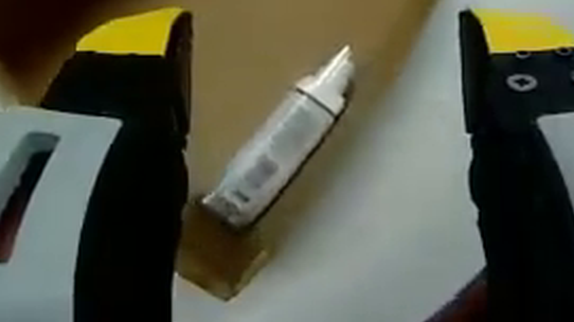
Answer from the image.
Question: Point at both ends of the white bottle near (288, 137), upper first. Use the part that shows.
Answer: (354, 51) and (216, 216)

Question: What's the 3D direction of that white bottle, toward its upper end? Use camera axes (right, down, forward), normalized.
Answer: x=0.58, y=-0.78, z=0.25

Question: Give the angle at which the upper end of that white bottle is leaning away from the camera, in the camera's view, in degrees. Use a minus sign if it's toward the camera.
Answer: 18

